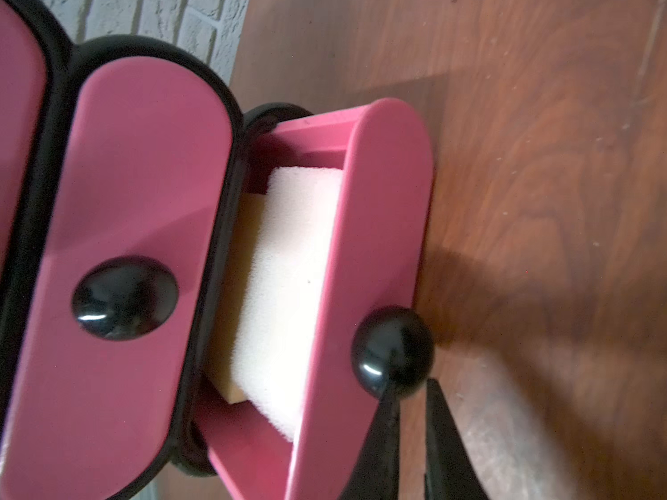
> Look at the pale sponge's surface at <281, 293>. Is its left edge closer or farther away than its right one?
farther away
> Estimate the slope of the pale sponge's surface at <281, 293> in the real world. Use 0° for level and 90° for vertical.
8 deg
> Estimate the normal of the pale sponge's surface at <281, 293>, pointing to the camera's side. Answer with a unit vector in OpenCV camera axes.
[-0.75, -0.11, -0.65]
